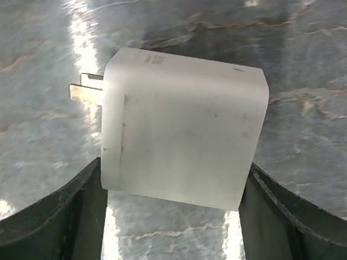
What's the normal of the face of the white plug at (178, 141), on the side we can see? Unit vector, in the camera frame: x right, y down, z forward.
(-0.09, 0.45, -0.89)
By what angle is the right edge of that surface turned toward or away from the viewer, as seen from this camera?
Toward by 5 deg.
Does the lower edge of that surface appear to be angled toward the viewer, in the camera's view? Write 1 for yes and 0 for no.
0
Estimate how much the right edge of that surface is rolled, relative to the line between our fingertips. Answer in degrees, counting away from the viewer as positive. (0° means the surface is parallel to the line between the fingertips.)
-5
